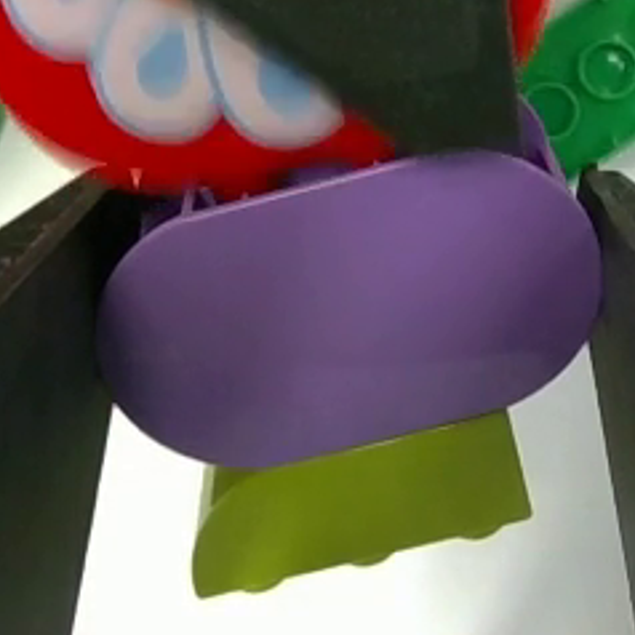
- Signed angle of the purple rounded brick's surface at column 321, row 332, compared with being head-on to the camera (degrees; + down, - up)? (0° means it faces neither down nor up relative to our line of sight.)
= 33
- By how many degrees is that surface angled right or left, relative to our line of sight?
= Left by 1°
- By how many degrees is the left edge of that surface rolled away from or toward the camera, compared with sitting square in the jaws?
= Toward by 3°
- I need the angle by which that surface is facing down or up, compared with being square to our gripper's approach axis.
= Up by 32°
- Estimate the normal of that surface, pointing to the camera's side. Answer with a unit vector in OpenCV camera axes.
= [-0.02, 0.53, -0.85]
